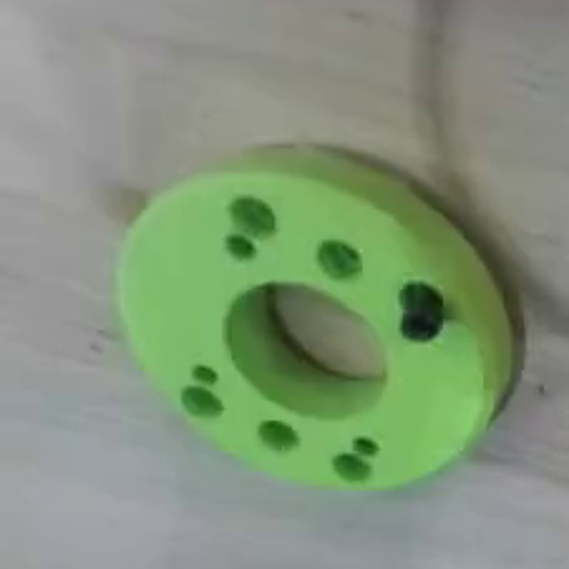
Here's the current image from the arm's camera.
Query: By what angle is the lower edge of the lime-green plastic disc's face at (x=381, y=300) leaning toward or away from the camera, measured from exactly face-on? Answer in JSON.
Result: {"direction": "away", "degrees": 29}
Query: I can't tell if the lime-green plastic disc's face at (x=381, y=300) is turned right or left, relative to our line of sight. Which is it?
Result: Left.
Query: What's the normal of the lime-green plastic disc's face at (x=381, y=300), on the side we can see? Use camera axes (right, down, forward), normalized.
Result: x=-0.44, y=0.44, z=-0.78
